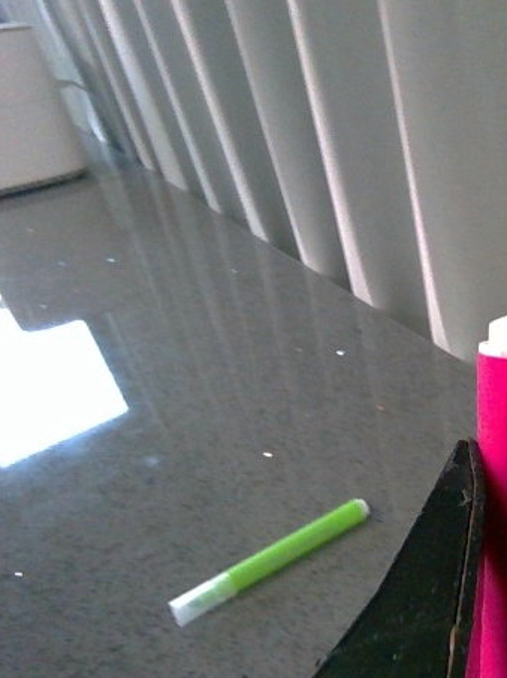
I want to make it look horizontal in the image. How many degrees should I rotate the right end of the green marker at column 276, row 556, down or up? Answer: turn it 30 degrees down
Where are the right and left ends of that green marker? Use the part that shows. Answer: column 366, row 503 and column 173, row 616
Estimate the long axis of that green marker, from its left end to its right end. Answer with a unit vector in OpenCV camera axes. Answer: [0.91, -0.40, 0.13]
